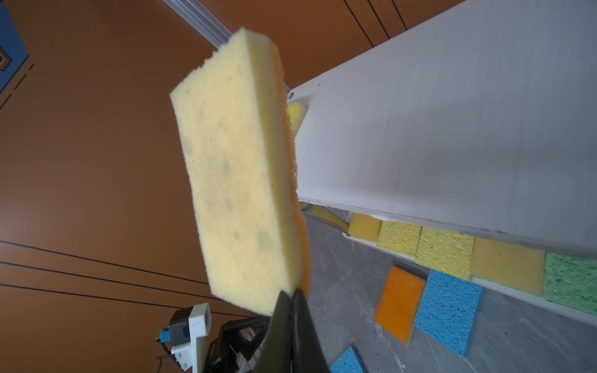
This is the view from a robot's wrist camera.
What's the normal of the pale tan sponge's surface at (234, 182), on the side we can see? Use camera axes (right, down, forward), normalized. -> [-0.61, 0.21, -0.76]
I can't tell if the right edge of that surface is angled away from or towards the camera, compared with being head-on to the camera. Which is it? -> Towards.
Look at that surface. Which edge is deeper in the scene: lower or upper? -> Lower.
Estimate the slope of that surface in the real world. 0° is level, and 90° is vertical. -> 38 degrees.
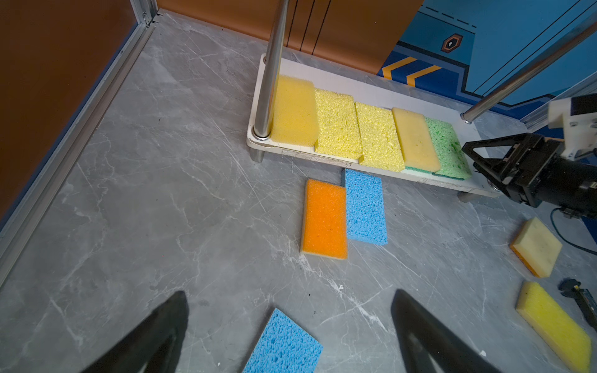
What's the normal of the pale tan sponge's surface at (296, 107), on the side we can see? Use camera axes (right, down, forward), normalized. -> [0.30, -0.42, -0.86]
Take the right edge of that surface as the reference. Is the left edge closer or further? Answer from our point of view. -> Closer.
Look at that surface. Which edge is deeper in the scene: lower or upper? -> Upper.
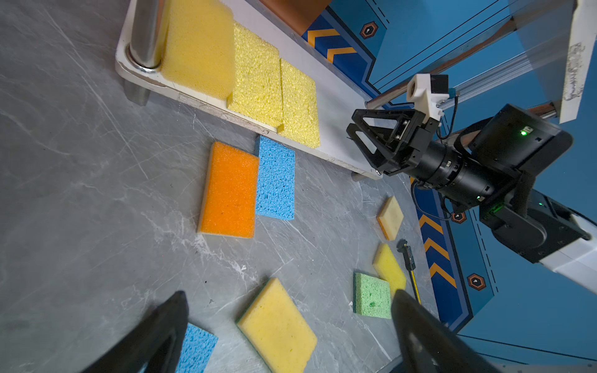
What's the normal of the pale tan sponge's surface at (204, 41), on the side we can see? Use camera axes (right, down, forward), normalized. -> [0.69, -0.24, -0.68]
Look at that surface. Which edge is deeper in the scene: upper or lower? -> Upper.
